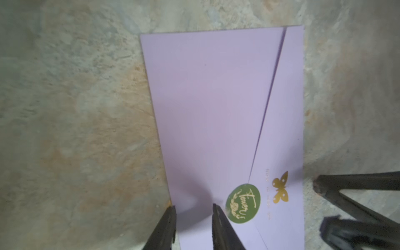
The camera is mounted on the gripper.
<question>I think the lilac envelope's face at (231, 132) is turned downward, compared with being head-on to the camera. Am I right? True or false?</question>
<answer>true</answer>
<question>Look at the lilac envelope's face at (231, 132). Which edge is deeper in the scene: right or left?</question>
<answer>the right edge</answer>
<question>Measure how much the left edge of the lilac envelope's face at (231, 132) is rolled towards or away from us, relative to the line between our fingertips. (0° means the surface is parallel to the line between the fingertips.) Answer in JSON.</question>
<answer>{"direction": "towards", "degrees": 13}</answer>
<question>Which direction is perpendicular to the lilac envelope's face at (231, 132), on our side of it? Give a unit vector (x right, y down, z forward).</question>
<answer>[0.26, 0.13, -0.95]</answer>
